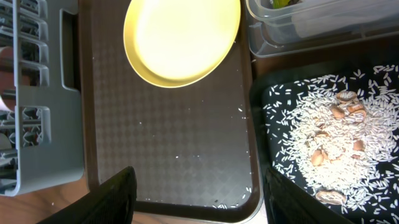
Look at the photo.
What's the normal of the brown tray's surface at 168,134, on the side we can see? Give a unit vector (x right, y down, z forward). (-0.39, -0.02, -0.92)
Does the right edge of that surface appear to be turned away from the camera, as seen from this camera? No.
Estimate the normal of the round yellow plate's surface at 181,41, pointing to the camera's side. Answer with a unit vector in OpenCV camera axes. (-0.39, -0.02, -0.92)
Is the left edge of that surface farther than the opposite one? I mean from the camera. Yes.
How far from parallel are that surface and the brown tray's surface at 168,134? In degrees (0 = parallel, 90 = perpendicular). 0°.
